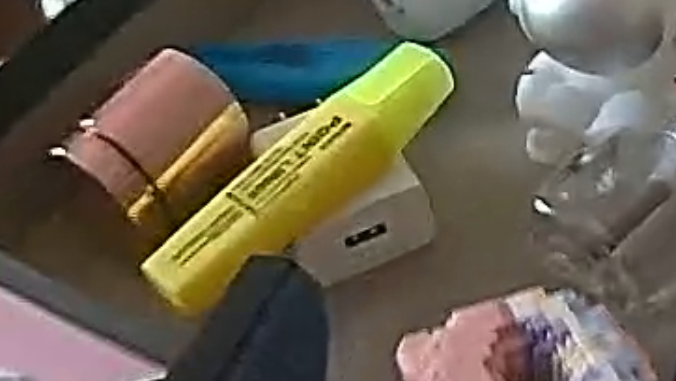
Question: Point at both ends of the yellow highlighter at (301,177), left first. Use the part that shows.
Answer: (158,293) and (445,61)

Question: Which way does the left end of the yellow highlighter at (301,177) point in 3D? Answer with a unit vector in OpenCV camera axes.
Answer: x=-0.74, y=0.61, z=-0.30

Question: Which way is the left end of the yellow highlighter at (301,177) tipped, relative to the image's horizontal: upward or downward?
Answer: Down

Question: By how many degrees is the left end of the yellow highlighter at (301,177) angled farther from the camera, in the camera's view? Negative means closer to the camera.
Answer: -17

